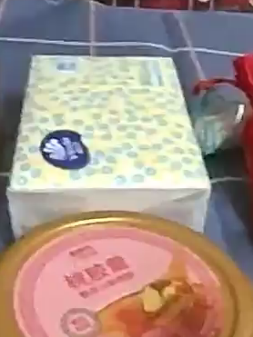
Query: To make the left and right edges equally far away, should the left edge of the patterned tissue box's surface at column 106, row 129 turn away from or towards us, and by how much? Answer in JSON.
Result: {"turn": "away", "degrees": 4}
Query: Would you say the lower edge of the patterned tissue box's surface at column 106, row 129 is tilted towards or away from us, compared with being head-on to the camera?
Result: Towards.
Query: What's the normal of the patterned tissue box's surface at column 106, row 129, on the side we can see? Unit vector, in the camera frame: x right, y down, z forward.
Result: x=0.05, y=-0.77, z=-0.64
